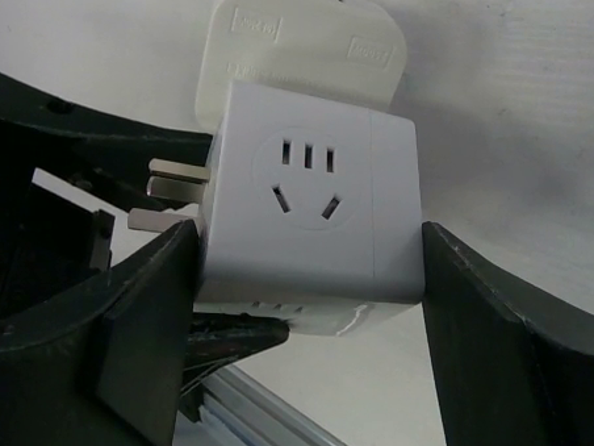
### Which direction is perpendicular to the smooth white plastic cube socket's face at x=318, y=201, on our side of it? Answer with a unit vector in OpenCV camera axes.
x=0.26, y=-0.38, z=-0.89

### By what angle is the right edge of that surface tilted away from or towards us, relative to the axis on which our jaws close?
Away from us by 17 deg.

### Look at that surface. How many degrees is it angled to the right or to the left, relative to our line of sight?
To the right by 19 deg.

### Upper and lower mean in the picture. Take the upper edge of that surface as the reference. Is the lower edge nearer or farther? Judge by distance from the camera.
Nearer.

